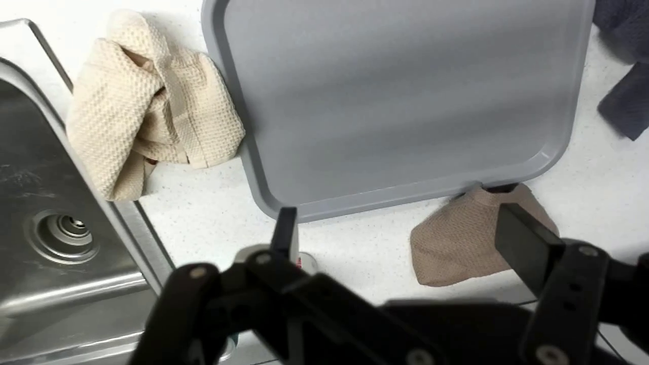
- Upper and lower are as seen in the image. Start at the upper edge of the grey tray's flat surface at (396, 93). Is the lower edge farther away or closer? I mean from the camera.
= farther away
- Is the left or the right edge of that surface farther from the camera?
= right
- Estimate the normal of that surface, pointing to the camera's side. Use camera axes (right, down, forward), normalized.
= x=0.10, y=0.50, z=-0.86
